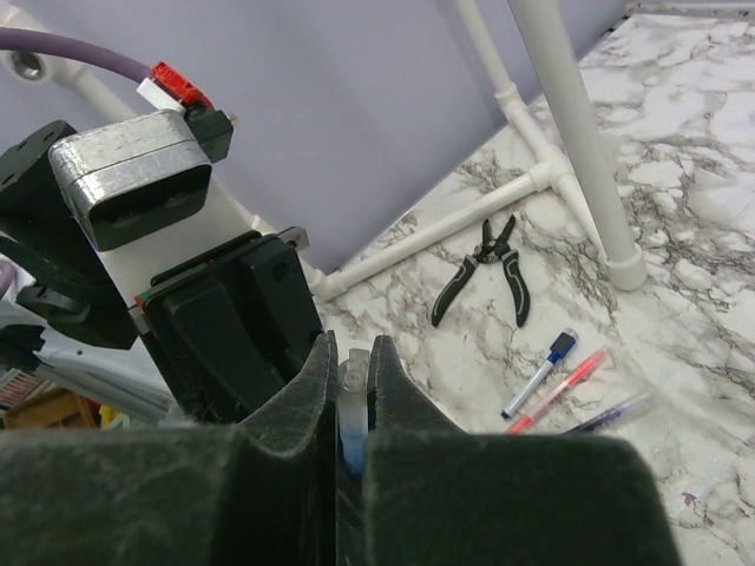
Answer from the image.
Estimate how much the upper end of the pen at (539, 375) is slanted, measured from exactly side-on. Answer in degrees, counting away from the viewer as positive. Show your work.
Ends: upper (574, 331); lower (504, 418)
Axis, lower to upper (right, down, forward): (0.64, -0.76, 0.05)
Result: 7
